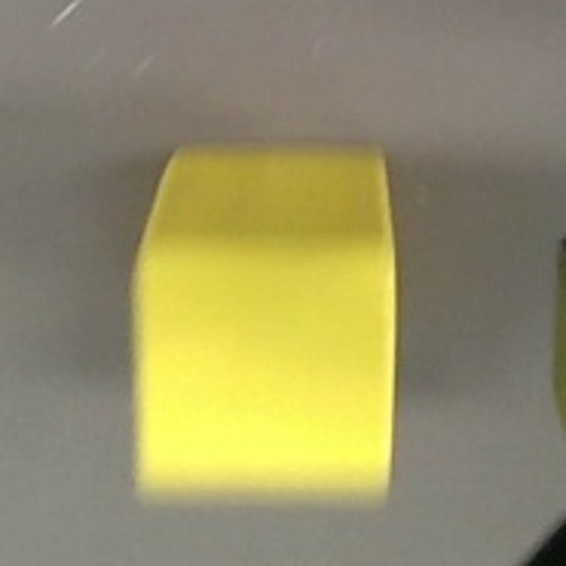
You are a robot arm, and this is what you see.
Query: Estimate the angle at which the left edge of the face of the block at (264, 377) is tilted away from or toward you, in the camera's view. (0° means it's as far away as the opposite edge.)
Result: Away from me by 2°.
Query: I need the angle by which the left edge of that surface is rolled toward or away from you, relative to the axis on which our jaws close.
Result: Away from me by 1°.
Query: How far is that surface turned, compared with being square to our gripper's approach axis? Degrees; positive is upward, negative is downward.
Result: -1
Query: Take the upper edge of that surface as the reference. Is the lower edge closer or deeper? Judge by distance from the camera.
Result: Deeper.
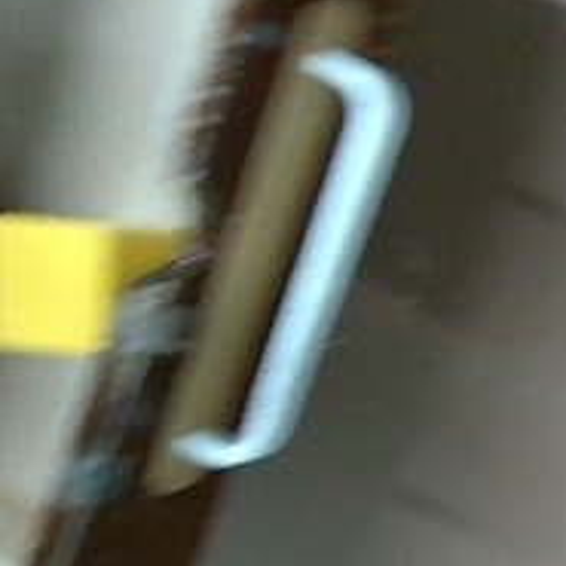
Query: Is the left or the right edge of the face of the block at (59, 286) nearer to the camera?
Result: The right edge.
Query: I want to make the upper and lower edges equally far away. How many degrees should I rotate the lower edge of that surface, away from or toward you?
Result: 0°.
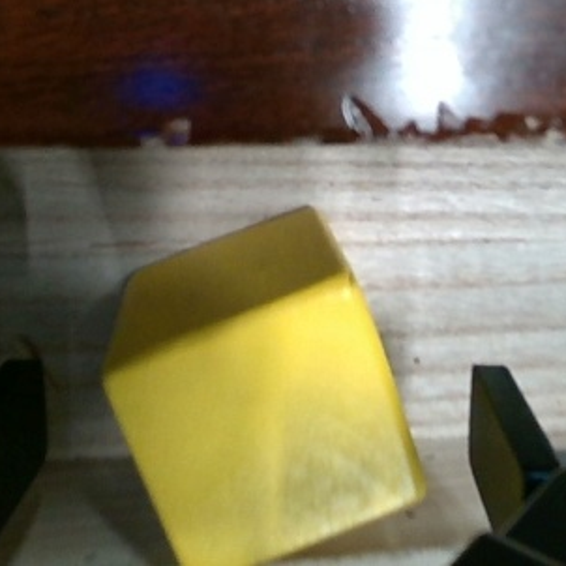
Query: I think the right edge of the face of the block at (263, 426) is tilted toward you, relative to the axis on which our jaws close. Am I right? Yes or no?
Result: No.
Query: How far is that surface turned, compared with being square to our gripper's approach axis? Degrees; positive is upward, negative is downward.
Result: 1
